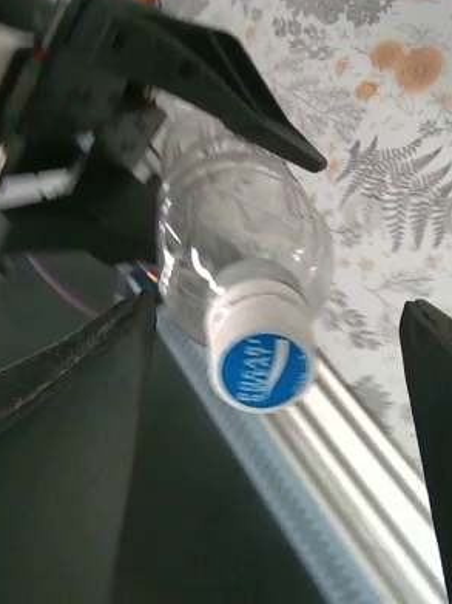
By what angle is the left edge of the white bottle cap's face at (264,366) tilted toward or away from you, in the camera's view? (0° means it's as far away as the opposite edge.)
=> Away by 2 degrees
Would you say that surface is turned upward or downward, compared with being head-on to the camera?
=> Down
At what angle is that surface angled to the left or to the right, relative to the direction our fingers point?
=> 0 degrees
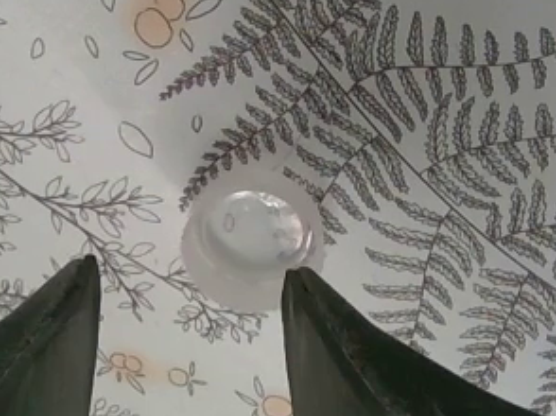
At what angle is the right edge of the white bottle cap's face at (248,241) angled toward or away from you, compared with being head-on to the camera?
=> Toward by 6 degrees
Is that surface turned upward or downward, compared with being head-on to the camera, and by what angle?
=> Down by 28 degrees
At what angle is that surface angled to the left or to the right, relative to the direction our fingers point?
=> Left by 10 degrees
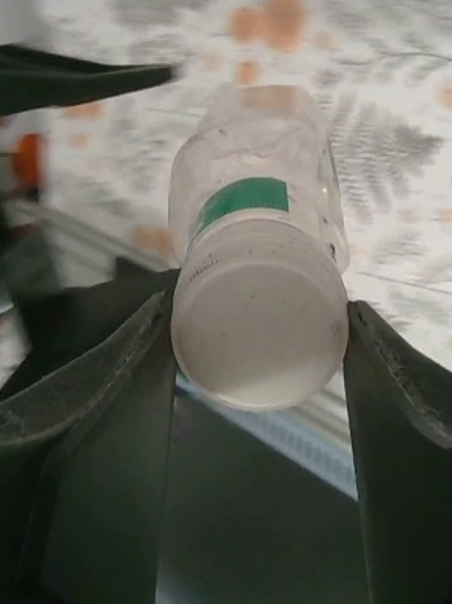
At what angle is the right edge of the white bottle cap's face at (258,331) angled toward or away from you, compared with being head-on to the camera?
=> Toward by 2 degrees
